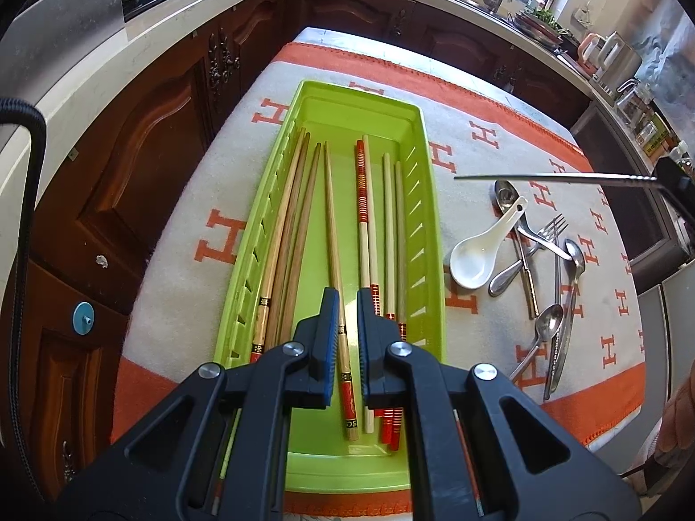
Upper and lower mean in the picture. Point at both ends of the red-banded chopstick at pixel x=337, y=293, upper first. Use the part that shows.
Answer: x=326, y=142 and x=353, y=440
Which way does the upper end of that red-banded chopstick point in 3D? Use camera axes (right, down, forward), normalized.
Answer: x=-0.10, y=-0.93, z=0.35
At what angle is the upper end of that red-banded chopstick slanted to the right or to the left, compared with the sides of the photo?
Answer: to the left by 5°
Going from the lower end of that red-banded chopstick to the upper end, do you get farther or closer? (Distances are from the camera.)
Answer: farther
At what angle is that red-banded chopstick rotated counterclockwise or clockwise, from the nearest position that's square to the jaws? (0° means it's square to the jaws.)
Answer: counterclockwise by 8°
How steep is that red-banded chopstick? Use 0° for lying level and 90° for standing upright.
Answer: 2°
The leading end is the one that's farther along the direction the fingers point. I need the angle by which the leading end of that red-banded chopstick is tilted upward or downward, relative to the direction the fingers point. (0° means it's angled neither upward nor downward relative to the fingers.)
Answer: upward by 46°
